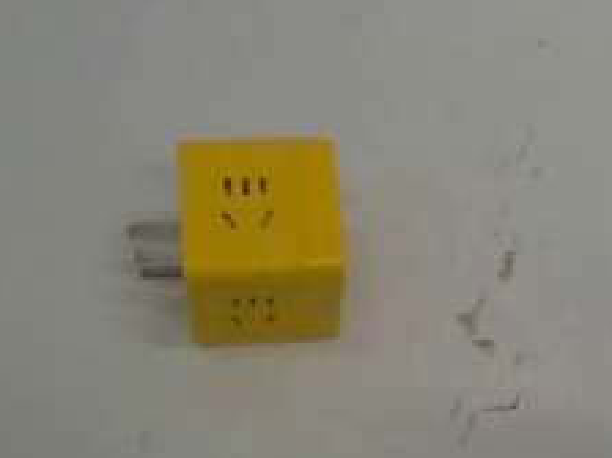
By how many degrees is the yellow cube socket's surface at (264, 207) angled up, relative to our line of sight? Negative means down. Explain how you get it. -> Normal (right, down, forward): x=0.04, y=-0.52, z=-0.86
Result: 32
